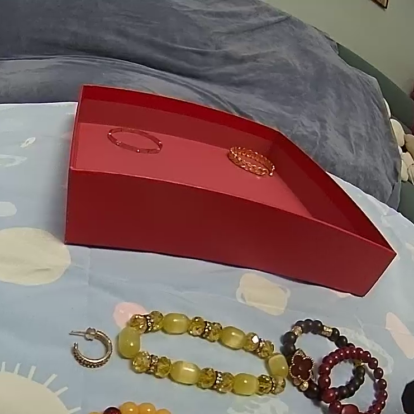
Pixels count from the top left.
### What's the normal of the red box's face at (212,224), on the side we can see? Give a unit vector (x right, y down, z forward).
[0.22, 0.55, -0.81]

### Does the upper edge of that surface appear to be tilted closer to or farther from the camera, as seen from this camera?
closer

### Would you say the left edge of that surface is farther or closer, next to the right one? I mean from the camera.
closer

